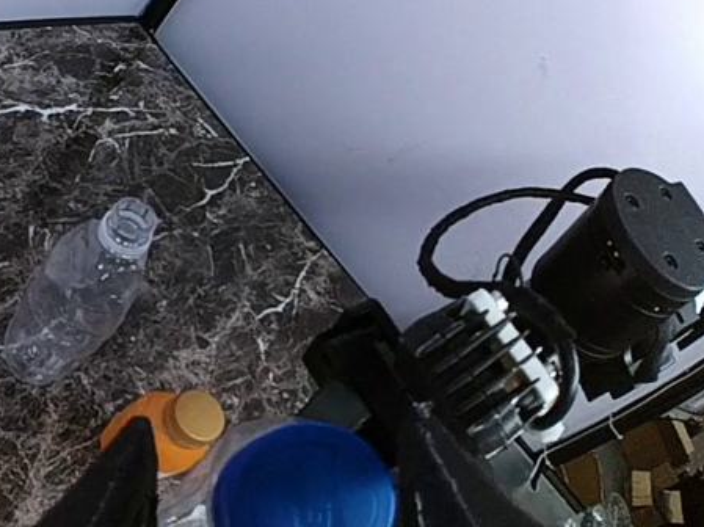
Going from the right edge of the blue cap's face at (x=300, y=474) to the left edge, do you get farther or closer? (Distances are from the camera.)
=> closer
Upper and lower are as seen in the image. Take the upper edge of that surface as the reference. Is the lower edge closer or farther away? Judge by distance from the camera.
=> closer
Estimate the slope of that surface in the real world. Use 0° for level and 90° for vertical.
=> 30°
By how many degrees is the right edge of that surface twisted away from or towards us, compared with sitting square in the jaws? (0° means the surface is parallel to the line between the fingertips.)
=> away by 9°
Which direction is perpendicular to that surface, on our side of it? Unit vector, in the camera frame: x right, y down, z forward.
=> x=0.25, y=-0.51, z=-0.82
